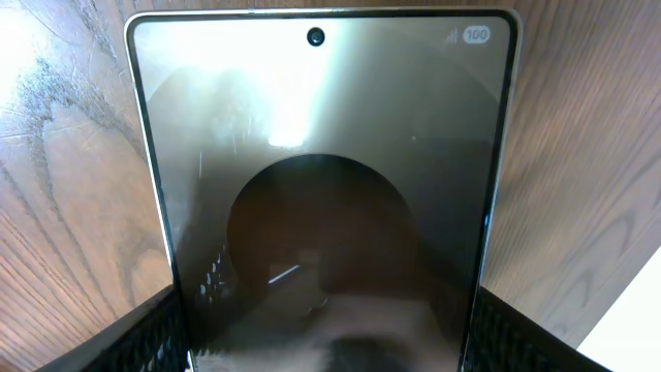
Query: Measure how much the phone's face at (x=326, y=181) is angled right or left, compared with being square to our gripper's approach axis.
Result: right by 2°
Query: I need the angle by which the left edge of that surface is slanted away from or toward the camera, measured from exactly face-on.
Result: toward by 1°
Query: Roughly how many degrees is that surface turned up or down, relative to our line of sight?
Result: down by 18°
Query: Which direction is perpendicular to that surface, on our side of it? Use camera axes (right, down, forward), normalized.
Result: x=0.02, y=0.32, z=-0.95
